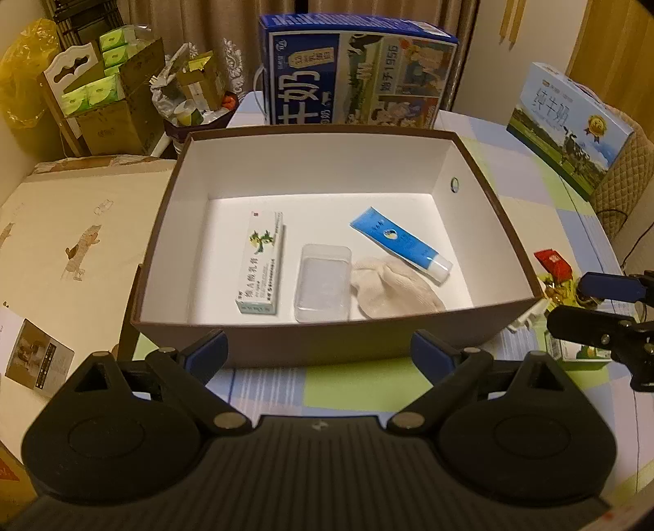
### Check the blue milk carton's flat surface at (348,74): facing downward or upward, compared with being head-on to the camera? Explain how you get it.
Normal (right, down, forward): [0.25, 0.83, -0.50]
Result: down

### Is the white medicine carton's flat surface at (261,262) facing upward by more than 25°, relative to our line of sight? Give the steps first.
Normal (right, down, forward): [0.08, -0.54, -0.84]
Result: yes

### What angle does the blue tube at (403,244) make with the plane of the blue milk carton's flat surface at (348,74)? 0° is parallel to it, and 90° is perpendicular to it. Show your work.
Ends: left (356,214); right (449,276)
Axis, right to left (right, down, forward): [-0.67, -0.54, 0.51]
Other normal: [0.25, 0.83, -0.50]
Result: 61°

